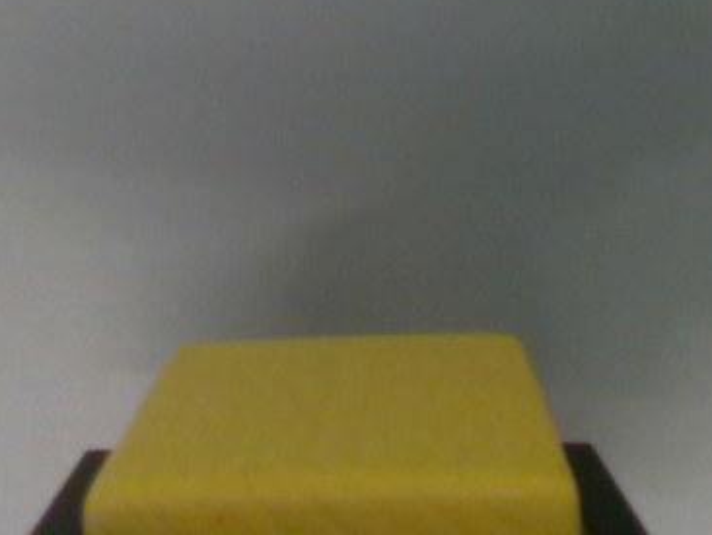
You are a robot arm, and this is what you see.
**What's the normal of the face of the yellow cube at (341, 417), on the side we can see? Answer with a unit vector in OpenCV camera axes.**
x=-0.04, y=-0.94, z=-0.34

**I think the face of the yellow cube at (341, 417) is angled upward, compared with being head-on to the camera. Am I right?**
yes

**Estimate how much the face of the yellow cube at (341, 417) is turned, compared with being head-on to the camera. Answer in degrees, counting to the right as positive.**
-5

